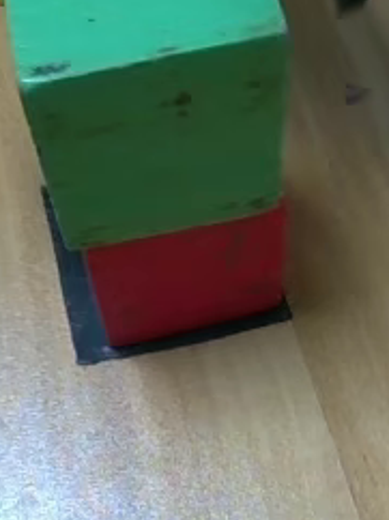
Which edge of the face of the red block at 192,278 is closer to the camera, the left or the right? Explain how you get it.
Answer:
Normal (right, down, forward): [0.25, 0.75, -0.62]
Result: Left
